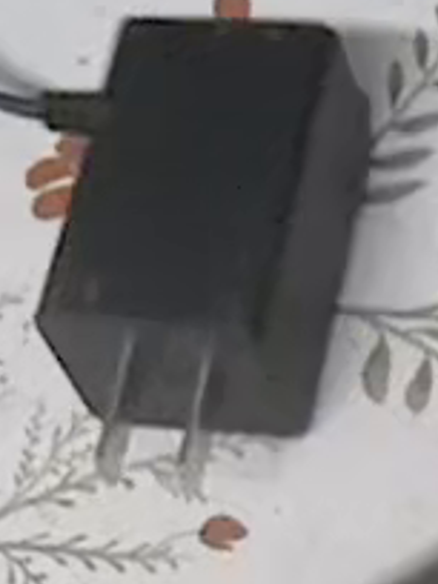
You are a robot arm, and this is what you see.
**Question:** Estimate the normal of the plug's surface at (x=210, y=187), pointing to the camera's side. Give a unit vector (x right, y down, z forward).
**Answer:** [-0.30, -0.58, -0.76]

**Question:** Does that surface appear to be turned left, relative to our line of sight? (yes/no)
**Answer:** yes

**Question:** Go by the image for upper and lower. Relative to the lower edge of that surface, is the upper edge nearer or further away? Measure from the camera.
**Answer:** further away

